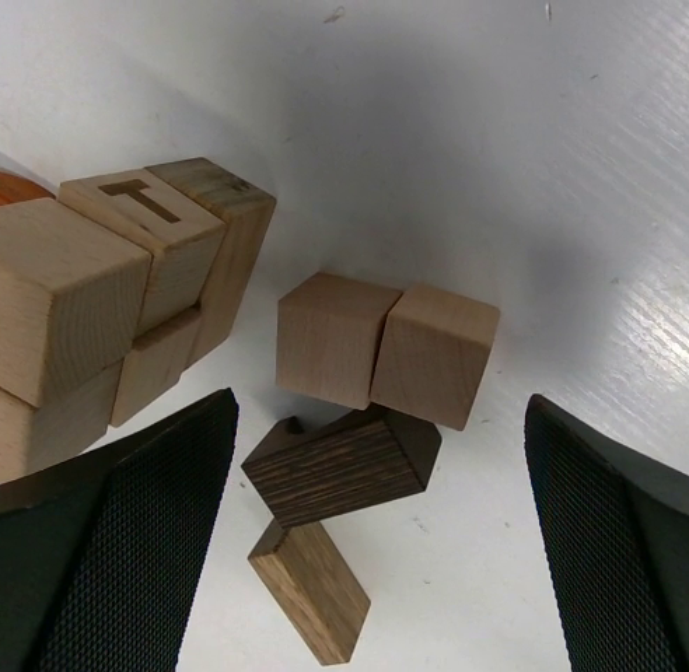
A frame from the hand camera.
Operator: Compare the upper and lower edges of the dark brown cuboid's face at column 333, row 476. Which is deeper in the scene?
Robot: lower
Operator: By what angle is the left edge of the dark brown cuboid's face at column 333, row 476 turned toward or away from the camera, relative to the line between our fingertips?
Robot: 13° away
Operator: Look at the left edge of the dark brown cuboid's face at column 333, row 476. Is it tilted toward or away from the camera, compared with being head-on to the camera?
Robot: away
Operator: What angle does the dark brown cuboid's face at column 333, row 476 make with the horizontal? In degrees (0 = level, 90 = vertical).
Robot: 0°
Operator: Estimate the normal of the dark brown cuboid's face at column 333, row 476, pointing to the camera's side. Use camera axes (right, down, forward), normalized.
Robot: x=-0.32, y=0.39, z=-0.86
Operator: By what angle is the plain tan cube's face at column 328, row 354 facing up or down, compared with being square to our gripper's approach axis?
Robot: 27° up
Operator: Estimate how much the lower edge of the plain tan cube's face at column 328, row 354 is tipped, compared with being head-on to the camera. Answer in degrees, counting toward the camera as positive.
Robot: -26
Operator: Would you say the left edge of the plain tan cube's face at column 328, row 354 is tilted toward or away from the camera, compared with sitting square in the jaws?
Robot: away
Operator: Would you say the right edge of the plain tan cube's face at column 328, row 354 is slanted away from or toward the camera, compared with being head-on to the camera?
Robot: toward
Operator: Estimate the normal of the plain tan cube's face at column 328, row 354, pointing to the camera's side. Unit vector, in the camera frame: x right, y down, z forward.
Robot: x=-0.31, y=0.38, z=-0.87
